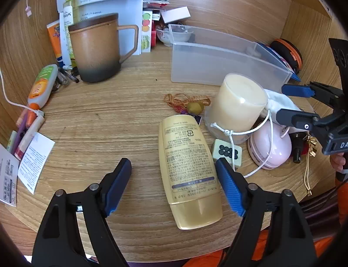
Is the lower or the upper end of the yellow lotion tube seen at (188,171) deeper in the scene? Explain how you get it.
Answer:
Ends: lower (200,227); upper (175,115)
Axis, upper to lower (right, down, forward): (0.18, 0.86, -0.48)
Result: Upper
